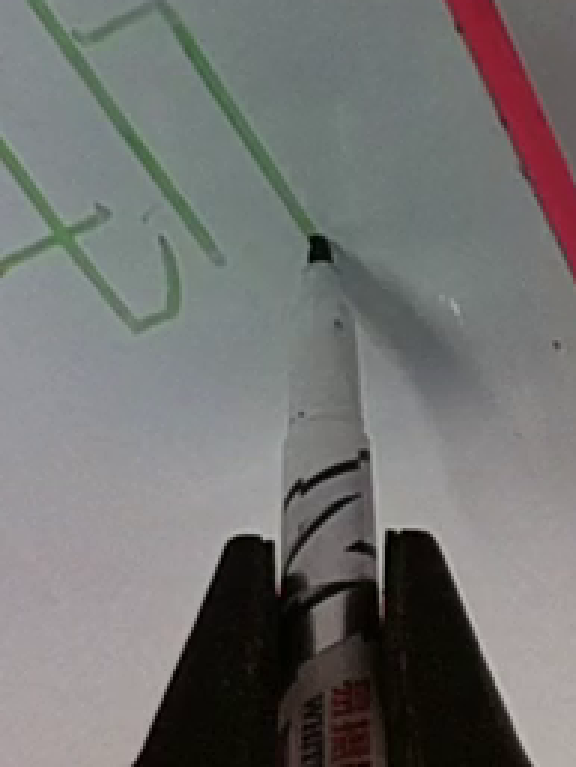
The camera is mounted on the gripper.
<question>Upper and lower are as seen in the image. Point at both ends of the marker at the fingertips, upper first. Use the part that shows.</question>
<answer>(x=324, y=237) and (x=332, y=766)</answer>
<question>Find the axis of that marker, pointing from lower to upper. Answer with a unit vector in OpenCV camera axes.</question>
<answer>(0.03, -0.52, 0.85)</answer>
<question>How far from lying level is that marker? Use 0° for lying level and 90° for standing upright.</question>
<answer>35°.</answer>
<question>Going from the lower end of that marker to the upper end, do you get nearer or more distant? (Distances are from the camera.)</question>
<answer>More distant.</answer>
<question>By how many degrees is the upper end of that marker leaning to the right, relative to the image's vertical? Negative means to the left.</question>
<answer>-1</answer>
